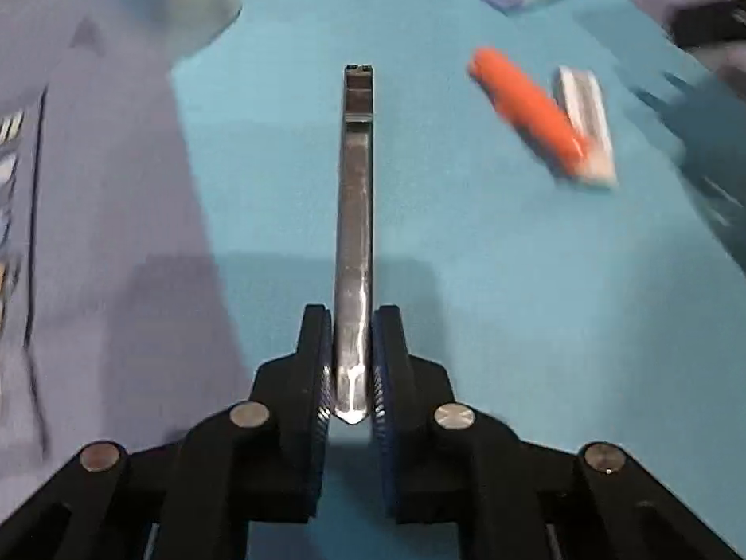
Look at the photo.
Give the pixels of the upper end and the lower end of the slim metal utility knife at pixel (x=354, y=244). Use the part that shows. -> (x=358, y=64) and (x=350, y=424)
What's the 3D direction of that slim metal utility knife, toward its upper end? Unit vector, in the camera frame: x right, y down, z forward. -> x=0.00, y=-0.91, z=0.42
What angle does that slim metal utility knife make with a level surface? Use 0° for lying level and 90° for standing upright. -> 2 deg
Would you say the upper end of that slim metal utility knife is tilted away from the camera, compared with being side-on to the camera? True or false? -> true
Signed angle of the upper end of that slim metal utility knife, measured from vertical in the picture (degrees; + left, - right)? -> -1
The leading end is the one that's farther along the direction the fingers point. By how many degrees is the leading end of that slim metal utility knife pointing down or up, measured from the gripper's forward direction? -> 40 deg up
